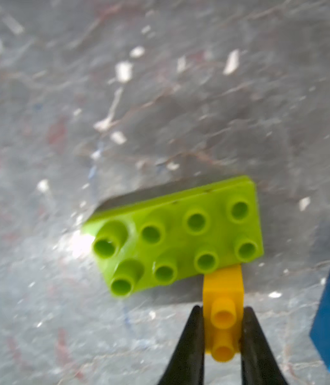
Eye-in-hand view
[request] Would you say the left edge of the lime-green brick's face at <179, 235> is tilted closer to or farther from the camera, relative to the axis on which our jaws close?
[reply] closer to the camera
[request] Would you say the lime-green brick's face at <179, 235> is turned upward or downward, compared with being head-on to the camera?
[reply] downward
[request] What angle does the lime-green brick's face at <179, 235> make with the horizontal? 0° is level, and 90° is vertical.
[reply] 5°
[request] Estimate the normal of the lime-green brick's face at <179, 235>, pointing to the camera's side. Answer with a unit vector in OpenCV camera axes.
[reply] (-0.13, 0.24, -0.96)
